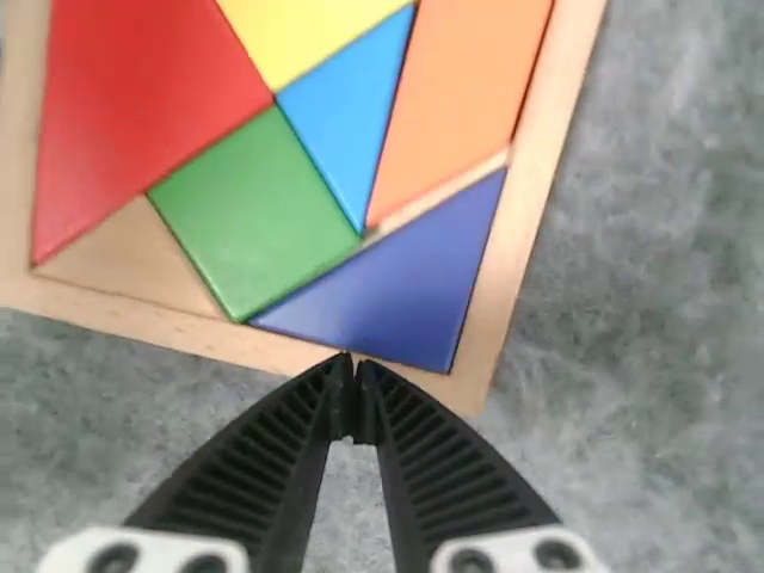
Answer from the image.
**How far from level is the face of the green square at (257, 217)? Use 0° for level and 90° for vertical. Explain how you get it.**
Normal (right, down, forward): x=-0.11, y=0.16, z=-0.98
Up: x=-0.06, y=0.23, z=-0.97
Result: 5 degrees

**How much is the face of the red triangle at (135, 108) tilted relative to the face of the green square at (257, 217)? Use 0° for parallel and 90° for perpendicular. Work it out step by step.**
Normal (right, down, forward): x=-0.06, y=0.19, z=-0.98
Other normal: x=-0.11, y=0.16, z=-0.98
Result: 3 degrees

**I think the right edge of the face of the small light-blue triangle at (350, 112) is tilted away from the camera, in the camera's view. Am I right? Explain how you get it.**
Normal (right, down, forward): x=-0.12, y=0.16, z=-0.98
Result: nope

